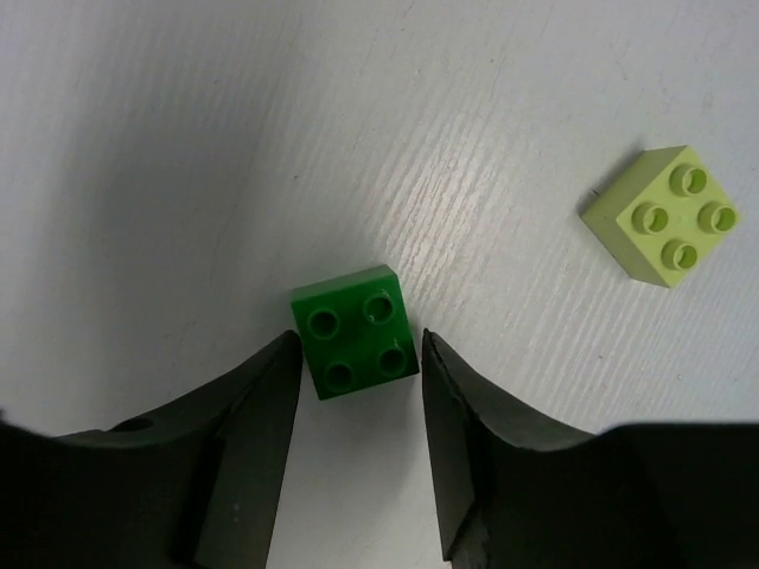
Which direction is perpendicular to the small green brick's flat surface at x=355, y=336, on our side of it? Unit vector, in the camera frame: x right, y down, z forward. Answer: (0.10, 0.12, -0.99)
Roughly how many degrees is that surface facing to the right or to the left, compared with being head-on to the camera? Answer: 3 degrees right
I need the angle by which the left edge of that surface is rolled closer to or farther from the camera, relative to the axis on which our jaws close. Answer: 6 degrees closer
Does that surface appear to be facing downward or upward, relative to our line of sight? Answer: Down
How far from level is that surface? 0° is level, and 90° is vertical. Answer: 4 degrees
